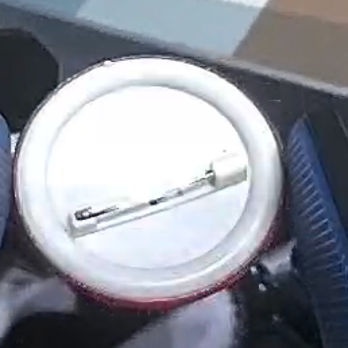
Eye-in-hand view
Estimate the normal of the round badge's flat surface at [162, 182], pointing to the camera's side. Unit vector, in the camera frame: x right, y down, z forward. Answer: (-0.02, -0.31, -0.95)
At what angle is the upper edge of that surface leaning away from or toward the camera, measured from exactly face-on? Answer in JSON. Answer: {"direction": "away", "degrees": 17}
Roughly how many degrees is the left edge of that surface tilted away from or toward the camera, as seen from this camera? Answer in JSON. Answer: {"direction": "away", "degrees": 2}
